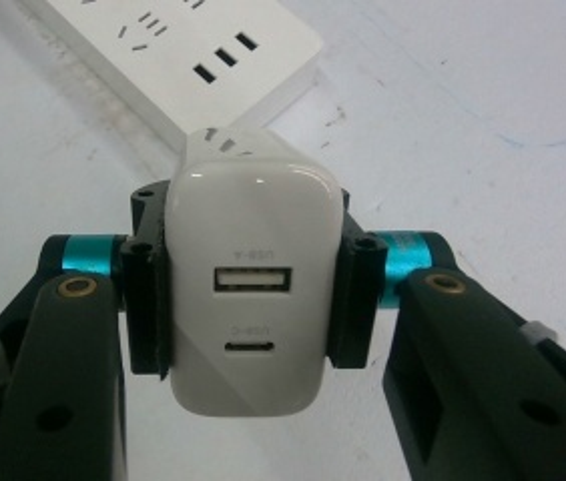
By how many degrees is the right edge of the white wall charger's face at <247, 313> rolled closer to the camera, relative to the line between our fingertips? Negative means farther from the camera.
2
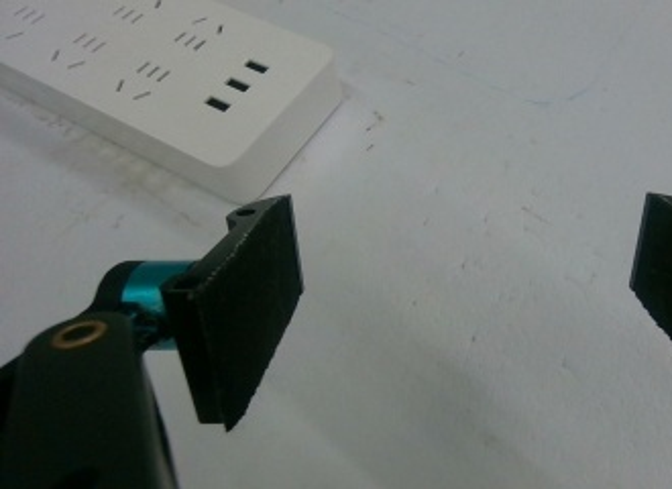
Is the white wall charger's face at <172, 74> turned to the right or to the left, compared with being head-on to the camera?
Left.
